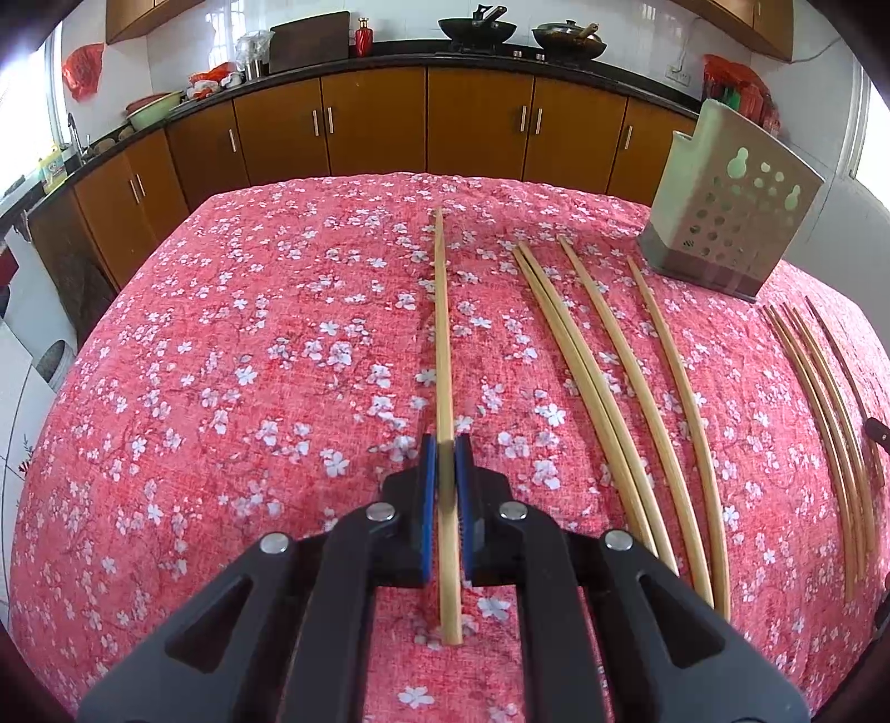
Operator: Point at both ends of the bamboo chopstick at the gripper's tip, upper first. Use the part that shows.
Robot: [438, 208] and [451, 644]
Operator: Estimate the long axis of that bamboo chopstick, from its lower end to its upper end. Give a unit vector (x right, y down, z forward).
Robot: x=-0.03, y=-0.77, z=0.63
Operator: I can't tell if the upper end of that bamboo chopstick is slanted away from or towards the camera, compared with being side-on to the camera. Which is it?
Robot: away from the camera
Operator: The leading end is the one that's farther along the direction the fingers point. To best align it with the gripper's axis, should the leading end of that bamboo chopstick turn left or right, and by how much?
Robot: turn it right by 1 deg
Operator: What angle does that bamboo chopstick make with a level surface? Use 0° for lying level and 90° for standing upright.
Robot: 1 deg
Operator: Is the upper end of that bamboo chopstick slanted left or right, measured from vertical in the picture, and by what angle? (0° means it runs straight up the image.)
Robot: left by 2 deg
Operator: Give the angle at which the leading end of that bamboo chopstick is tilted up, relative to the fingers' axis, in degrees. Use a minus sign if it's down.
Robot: 36
